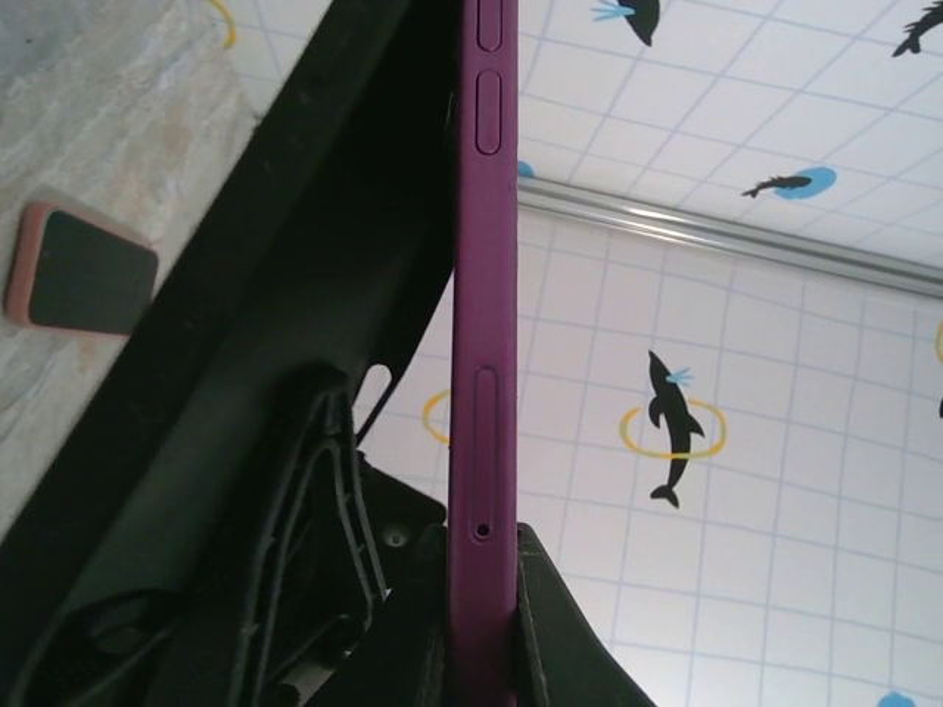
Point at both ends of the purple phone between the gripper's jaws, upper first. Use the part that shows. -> x=488, y=0 and x=481, y=706
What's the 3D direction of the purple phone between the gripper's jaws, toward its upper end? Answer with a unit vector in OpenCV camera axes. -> [0.01, -0.99, 0.15]
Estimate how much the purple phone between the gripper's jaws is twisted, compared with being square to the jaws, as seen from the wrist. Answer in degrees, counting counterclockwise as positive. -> -2
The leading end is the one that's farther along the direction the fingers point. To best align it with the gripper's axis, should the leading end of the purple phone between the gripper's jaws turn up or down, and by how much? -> turn it 54° down
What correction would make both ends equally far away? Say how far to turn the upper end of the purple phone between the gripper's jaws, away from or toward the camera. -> turn it 12° toward the camera
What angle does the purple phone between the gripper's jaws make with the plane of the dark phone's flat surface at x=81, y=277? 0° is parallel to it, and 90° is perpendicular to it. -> 9°
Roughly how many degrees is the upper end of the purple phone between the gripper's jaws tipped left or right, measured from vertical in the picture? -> 1° right
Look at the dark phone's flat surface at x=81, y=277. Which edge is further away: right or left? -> right
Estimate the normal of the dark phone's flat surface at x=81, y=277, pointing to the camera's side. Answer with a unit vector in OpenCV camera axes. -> [0.98, 0.18, 0.08]
